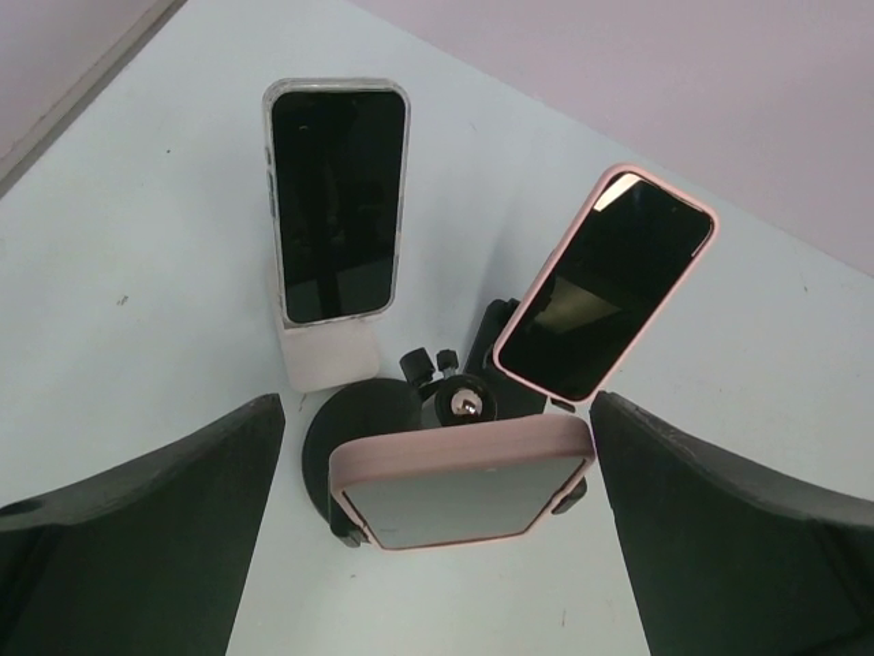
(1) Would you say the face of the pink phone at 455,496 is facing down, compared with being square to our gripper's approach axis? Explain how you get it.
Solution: Normal (right, down, forward): x=0.11, y=0.86, z=-0.50
Fingers: x=0.00, y=-0.77, z=0.64
Result: Yes
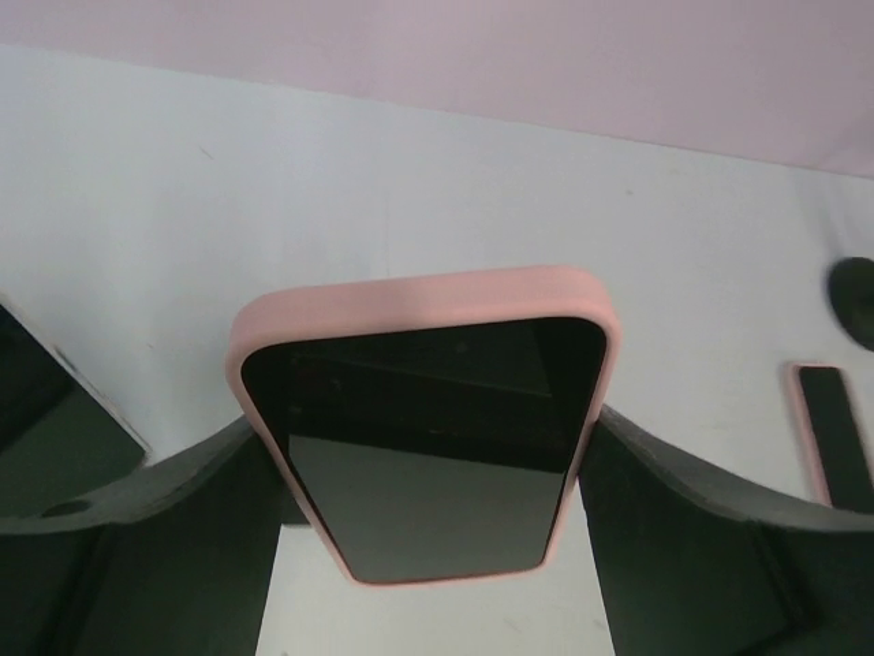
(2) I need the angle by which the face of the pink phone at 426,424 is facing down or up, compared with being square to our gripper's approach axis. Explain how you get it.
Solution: Normal (right, down, forward): x=0.06, y=0.72, z=-0.69
Fingers: x=0.00, y=-0.77, z=0.64
Result: 4 degrees up
